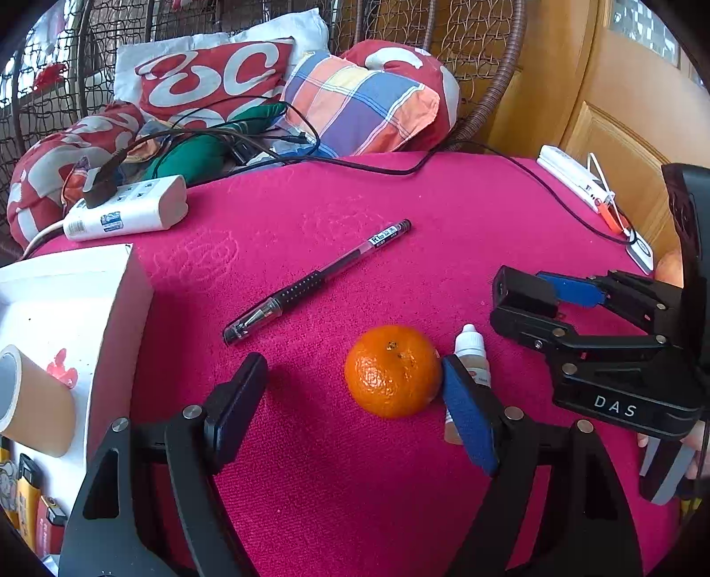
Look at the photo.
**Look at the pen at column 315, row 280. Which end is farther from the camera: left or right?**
right

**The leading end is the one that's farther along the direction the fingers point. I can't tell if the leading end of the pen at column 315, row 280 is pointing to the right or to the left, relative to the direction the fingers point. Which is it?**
right

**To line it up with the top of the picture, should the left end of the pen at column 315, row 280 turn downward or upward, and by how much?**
turn it up by 33 deg

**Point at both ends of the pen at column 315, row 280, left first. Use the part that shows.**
column 223, row 340 and column 410, row 221

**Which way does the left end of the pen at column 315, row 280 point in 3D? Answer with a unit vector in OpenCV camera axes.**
[-0.70, 0.50, -0.50]

